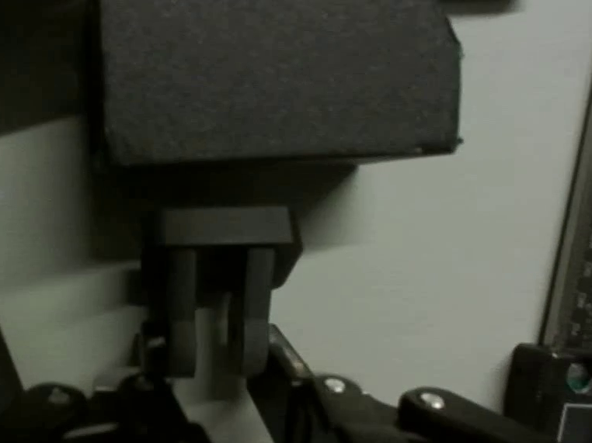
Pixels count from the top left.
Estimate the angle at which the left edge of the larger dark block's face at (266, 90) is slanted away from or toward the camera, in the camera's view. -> 17° toward
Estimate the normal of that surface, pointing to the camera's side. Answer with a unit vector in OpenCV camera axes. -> [0.34, 0.02, -0.94]
